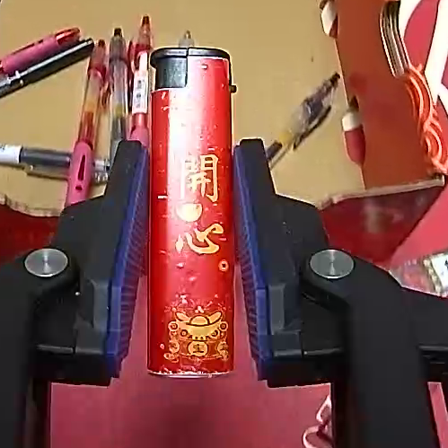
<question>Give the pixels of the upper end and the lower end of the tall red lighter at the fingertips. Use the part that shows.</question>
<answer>column 192, row 47 and column 189, row 376</answer>
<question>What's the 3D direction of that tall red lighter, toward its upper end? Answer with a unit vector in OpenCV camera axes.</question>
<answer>[-0.01, -0.99, 0.11]</answer>
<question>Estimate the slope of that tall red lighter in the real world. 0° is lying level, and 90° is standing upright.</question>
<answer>16°</answer>
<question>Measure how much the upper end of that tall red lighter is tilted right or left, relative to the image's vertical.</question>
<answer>0°</answer>
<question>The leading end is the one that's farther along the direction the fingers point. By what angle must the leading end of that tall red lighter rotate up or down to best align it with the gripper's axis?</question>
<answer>turn it down by 47°</answer>
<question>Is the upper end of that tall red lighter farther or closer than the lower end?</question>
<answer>farther</answer>
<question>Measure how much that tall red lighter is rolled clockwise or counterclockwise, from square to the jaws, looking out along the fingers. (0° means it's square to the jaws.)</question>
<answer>clockwise by 1°</answer>
